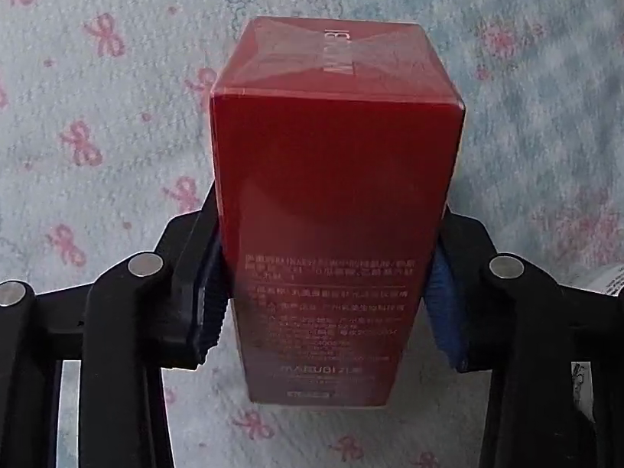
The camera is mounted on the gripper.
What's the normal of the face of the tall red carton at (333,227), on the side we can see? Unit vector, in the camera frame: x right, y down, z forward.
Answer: [-0.03, 0.68, -0.74]
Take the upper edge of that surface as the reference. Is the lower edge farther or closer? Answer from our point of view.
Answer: farther
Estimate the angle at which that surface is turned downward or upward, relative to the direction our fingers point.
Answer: 6 degrees down
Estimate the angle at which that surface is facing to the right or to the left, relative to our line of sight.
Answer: 0 degrees
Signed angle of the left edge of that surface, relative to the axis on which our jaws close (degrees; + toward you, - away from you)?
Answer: -1
